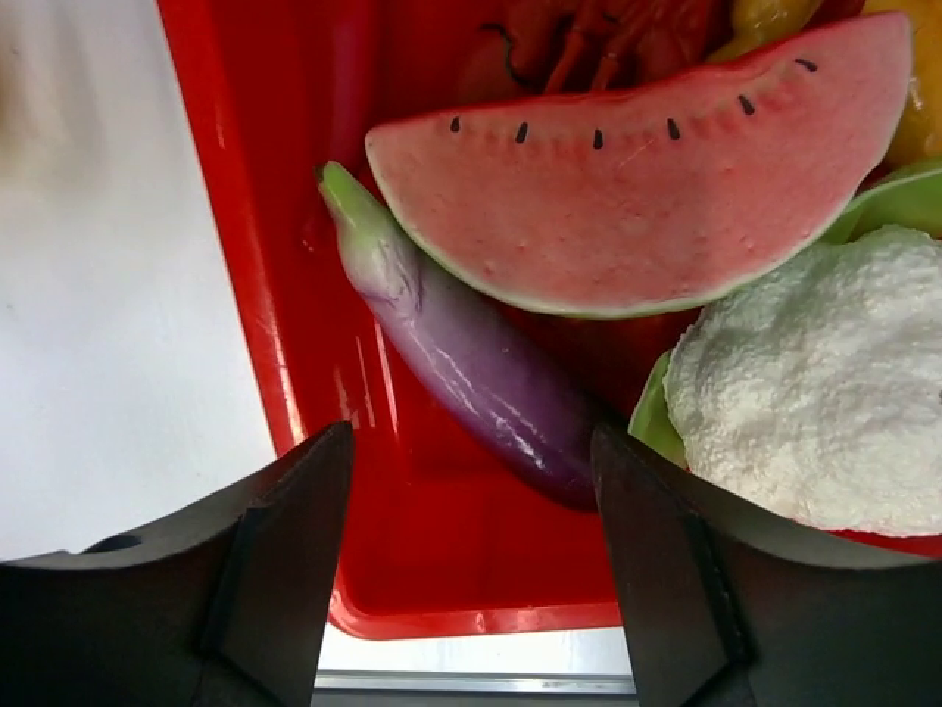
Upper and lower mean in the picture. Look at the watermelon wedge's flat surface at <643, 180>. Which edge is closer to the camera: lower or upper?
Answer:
The lower edge.
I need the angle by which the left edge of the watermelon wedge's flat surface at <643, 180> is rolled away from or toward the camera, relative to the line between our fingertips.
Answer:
5 degrees away from the camera.
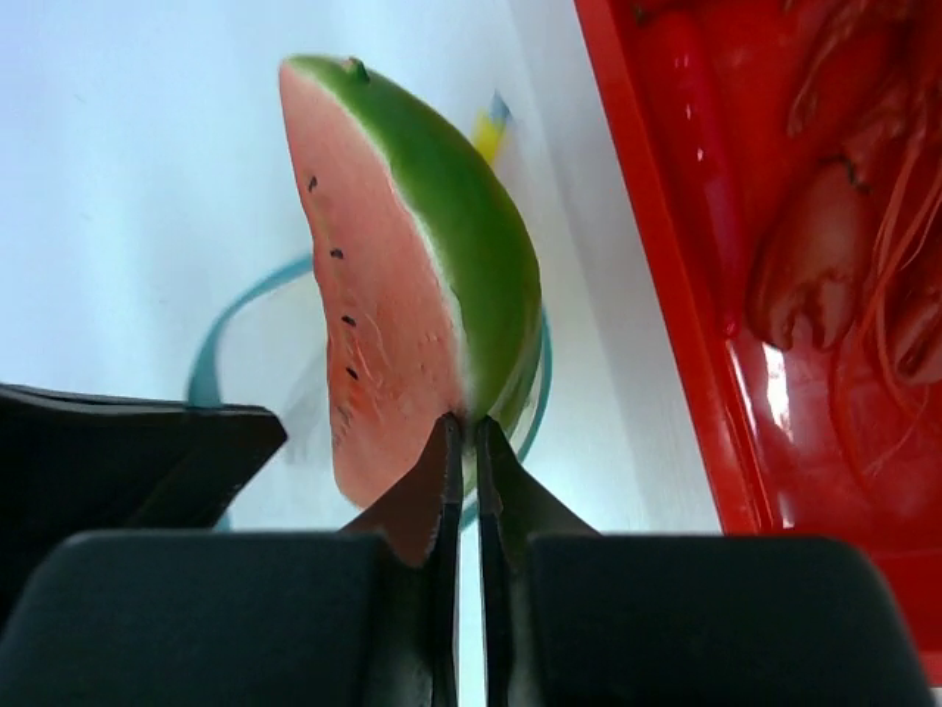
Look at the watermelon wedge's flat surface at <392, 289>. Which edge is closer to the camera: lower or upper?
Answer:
The upper edge.
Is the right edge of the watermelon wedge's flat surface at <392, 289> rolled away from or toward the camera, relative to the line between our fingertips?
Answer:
Toward the camera.
